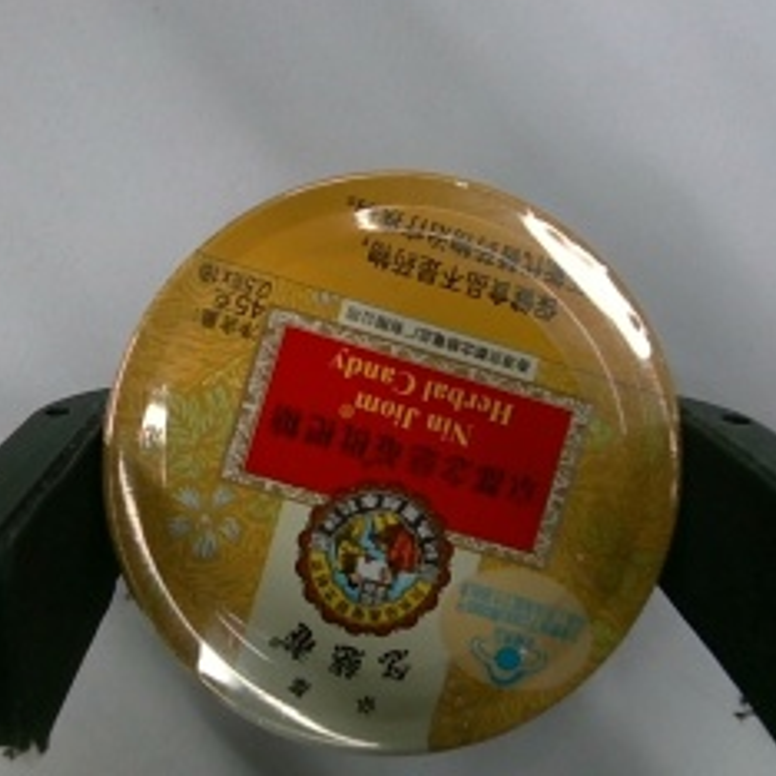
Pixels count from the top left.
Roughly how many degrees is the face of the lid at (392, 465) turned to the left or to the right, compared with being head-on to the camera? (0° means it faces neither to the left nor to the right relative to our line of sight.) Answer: 11° right
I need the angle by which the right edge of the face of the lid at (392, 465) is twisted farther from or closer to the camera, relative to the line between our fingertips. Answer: 4° farther
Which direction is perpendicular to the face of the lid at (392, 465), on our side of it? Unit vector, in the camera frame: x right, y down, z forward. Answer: x=0.19, y=0.02, z=-0.98
